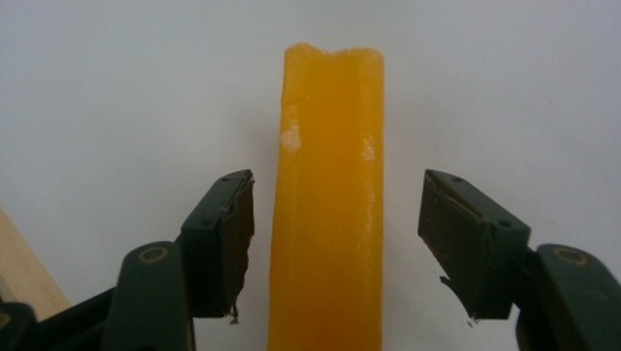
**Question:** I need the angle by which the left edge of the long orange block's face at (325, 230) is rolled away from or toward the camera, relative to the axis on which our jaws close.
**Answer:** 4° away

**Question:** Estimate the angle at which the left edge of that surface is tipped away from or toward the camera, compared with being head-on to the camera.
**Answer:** 1° away

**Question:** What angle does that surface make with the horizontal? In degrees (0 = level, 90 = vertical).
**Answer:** 2°

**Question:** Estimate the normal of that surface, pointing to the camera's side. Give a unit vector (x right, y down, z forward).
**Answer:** [-0.06, -0.14, -0.99]

